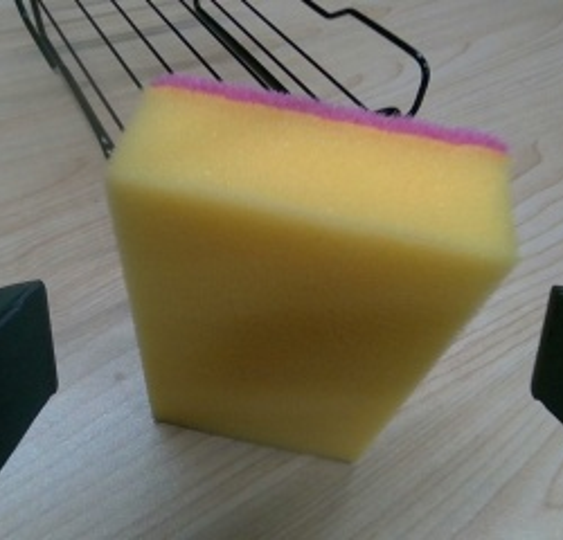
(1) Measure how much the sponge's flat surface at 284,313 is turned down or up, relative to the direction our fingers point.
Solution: Down by 32 deg
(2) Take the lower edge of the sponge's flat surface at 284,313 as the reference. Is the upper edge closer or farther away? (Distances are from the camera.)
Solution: Closer
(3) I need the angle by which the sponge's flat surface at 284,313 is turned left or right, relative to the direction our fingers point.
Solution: Left by 13 deg
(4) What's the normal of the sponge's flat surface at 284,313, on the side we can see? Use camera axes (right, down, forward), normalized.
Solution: [-0.14, 0.76, -0.63]
